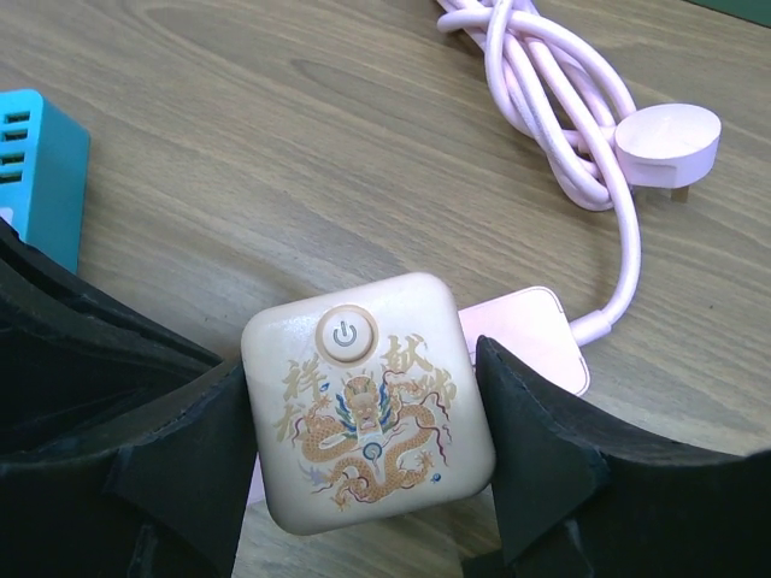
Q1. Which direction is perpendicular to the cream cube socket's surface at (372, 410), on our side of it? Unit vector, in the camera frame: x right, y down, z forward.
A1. x=0.01, y=-0.17, z=-0.99

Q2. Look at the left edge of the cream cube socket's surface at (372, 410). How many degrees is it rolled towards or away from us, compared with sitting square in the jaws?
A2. Towards us by 2 deg.

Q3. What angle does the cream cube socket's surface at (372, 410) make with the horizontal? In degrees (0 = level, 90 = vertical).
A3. 8 deg.

